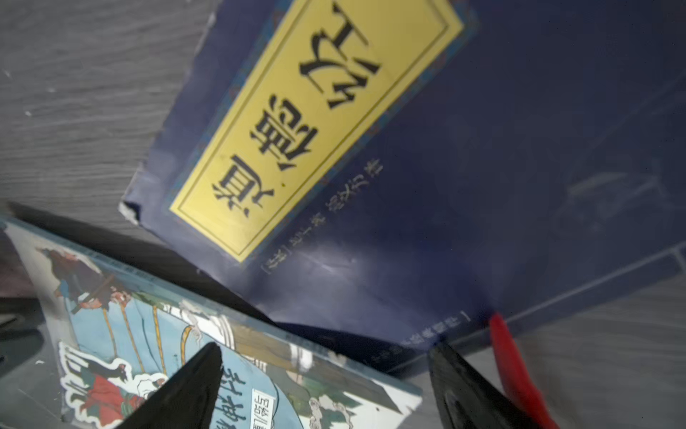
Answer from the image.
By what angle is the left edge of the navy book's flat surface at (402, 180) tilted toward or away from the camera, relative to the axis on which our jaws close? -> 9 degrees away.
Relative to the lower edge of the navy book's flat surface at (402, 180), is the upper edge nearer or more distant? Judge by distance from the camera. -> Nearer.
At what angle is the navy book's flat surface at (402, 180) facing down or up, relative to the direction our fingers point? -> 4 degrees down.
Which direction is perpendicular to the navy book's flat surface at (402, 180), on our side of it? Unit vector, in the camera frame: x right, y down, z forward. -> [-0.13, 0.49, -0.86]
